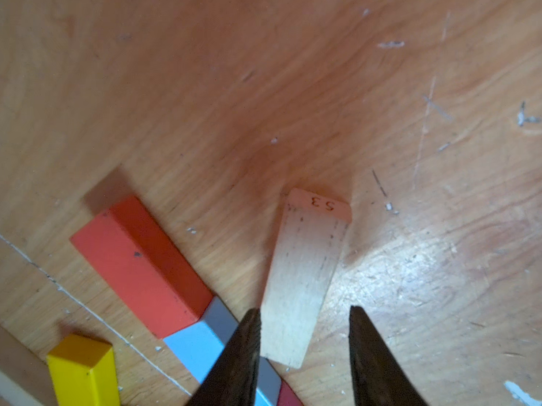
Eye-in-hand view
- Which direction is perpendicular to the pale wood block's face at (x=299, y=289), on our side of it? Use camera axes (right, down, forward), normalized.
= (-0.21, 0.38, -0.90)
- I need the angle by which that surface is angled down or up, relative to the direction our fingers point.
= up by 8 deg
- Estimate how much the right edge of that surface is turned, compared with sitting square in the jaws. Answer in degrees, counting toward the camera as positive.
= 4
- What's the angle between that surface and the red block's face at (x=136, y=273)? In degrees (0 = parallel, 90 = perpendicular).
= 4 deg
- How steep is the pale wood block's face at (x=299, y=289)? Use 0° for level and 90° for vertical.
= 4 deg
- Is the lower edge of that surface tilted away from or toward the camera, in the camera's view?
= away
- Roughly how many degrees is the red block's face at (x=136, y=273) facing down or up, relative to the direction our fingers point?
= up by 8 deg
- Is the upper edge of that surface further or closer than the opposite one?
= closer
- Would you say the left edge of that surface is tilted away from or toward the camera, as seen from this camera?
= away
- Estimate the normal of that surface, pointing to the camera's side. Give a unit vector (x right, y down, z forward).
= (-0.27, 0.39, -0.88)
